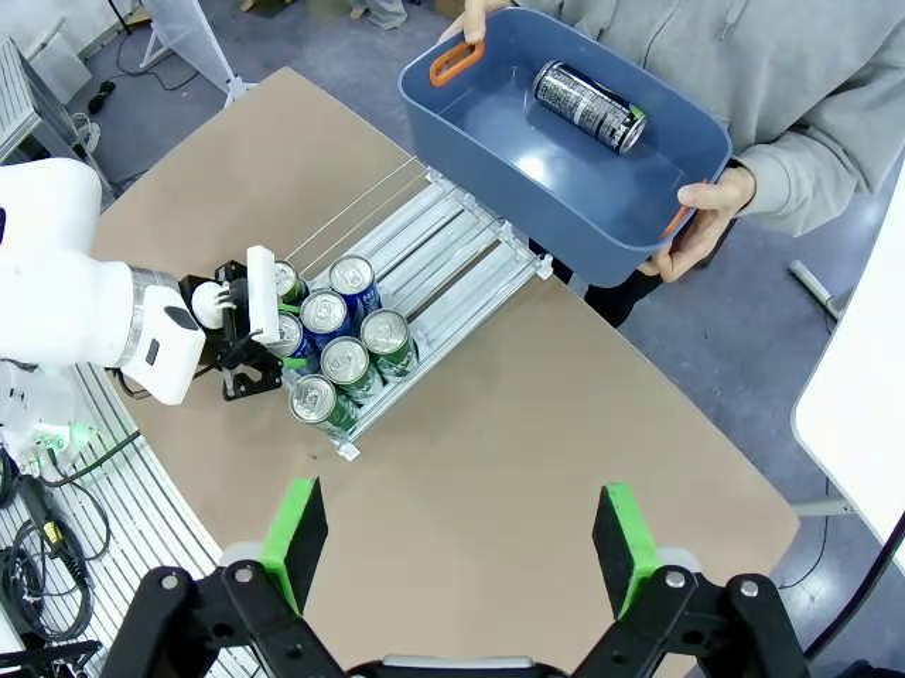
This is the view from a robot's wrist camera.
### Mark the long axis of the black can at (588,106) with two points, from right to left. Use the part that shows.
(638,138) and (537,75)

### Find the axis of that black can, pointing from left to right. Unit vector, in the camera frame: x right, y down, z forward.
x=0.76, y=0.62, z=-0.19

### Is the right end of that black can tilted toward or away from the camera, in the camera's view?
Toward the camera

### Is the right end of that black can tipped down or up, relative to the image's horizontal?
Down

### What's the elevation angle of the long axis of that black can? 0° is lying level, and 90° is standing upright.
1 degree

